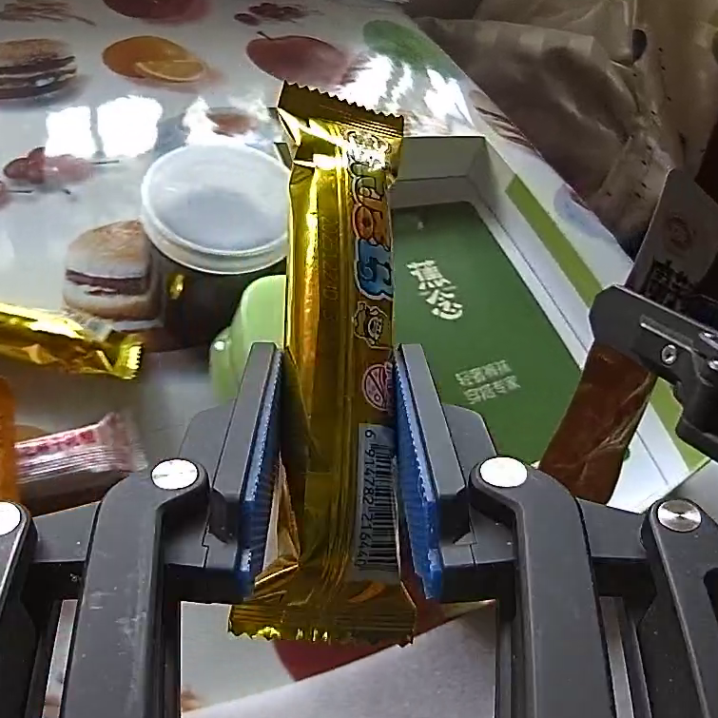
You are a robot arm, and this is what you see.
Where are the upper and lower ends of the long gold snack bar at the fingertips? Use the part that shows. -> (344, 86) and (334, 642)
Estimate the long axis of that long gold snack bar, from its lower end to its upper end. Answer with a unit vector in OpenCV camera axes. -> (0.00, -0.96, 0.30)
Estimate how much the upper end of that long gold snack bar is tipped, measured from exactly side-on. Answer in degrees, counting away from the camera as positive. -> 21
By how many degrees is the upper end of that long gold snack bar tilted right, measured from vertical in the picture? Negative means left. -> 1
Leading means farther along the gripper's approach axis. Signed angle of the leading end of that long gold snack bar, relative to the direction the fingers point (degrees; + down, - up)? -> -43
